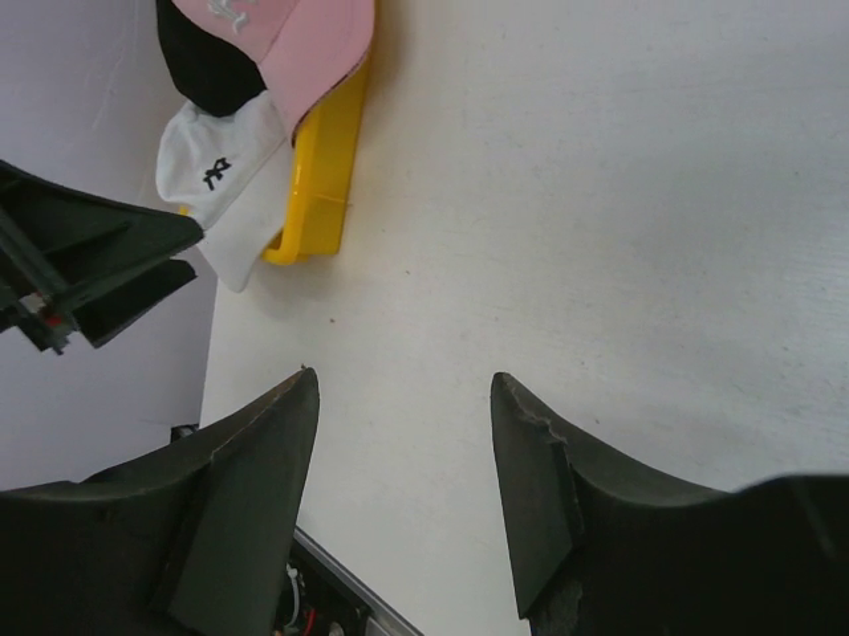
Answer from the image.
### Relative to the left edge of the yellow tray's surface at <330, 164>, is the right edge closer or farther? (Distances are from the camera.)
farther

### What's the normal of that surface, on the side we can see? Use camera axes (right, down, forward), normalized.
x=0.78, y=0.22, z=-0.58

